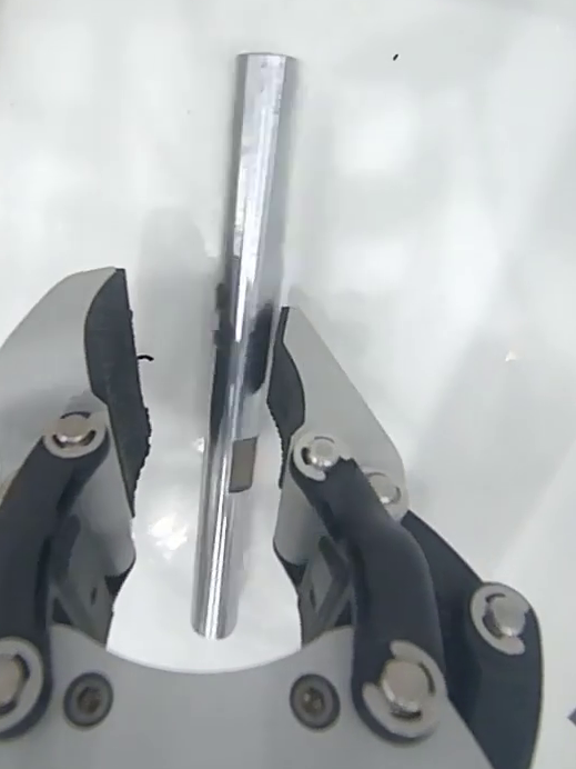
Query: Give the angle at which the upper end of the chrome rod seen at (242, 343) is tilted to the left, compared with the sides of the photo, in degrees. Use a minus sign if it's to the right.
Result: -6
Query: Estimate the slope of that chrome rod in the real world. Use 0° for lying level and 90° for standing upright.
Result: 5 deg
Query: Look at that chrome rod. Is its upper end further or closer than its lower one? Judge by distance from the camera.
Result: closer
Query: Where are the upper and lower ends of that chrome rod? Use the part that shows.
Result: (272, 53) and (210, 638)
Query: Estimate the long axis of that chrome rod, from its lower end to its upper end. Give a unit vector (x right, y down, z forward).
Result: x=0.13, y=-0.94, z=-0.33
